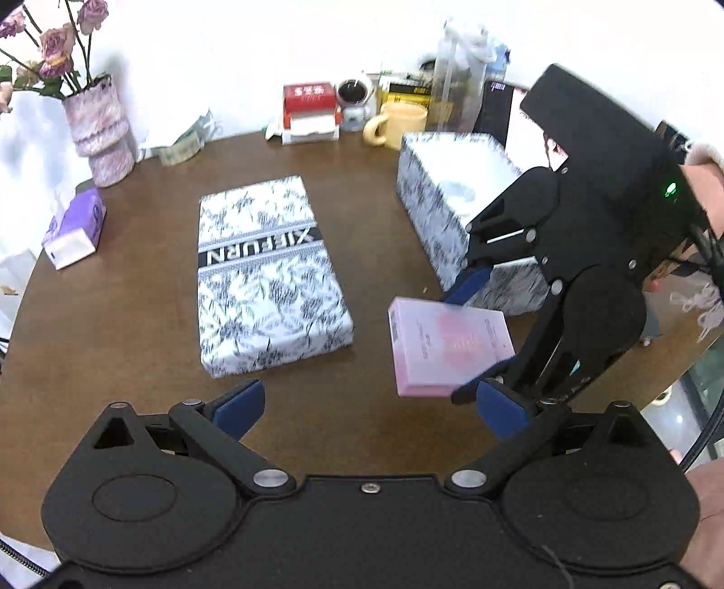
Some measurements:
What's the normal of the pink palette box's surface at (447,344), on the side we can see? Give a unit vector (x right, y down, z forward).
x=0.21, y=-0.62, z=-0.75
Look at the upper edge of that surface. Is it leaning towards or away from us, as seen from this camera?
away
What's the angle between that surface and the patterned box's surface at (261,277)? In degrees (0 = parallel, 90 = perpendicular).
10°
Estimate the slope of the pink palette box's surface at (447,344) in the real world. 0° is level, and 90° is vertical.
10°
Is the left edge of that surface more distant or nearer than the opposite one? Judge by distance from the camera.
nearer
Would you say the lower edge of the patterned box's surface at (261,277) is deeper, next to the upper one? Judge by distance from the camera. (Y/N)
N
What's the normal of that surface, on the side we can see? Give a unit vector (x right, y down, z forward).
x=0.04, y=-0.61, z=-0.79
